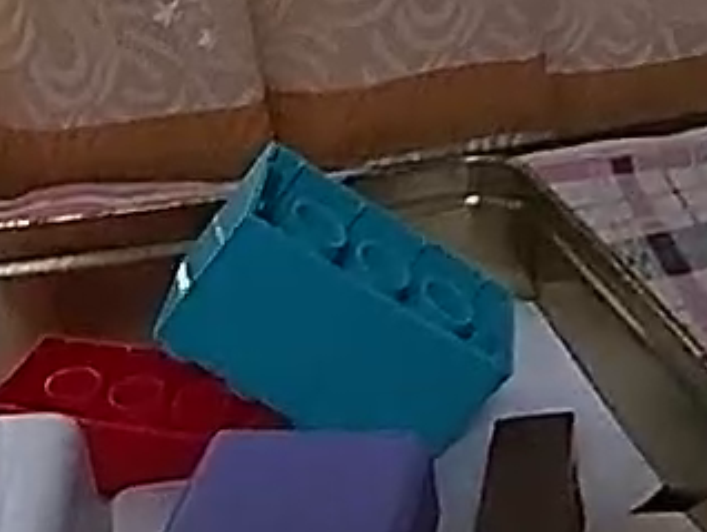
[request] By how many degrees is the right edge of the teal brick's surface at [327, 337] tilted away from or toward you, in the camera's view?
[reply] 9° toward.
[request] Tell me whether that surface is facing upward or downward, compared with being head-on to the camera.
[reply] Down.
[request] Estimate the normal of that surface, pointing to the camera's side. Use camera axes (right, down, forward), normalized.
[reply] (-0.12, 0.51, -0.85)
